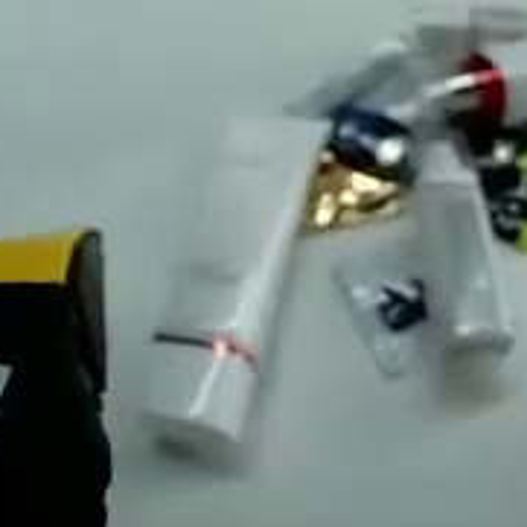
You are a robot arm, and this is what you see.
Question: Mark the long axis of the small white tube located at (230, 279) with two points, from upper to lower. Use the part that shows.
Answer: (280, 106) and (187, 450)

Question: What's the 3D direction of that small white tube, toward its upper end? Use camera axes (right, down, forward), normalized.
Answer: x=0.19, y=-0.77, z=0.62

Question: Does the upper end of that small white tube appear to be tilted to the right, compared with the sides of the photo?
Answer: yes

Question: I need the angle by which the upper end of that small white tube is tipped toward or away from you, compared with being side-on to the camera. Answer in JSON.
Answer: {"direction": "away", "degrees": 39}

